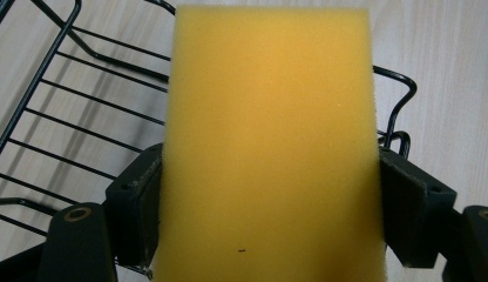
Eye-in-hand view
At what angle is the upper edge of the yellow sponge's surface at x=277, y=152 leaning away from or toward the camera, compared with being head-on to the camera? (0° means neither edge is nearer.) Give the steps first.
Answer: Normal (right, down, forward): x=0.03, y=-0.13, z=-0.99
Result: 5° away.
